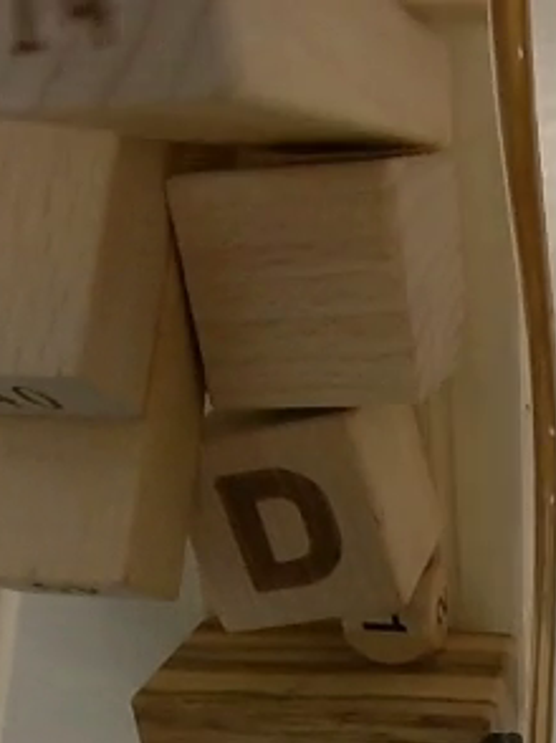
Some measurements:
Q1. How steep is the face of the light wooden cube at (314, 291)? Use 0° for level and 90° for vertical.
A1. 3 deg

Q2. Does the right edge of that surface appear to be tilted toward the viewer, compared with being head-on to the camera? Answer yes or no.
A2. yes

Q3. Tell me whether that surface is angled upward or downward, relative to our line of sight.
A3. downward

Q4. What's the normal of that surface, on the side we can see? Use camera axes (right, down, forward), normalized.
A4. x=-0.27, y=0.21, z=-0.94

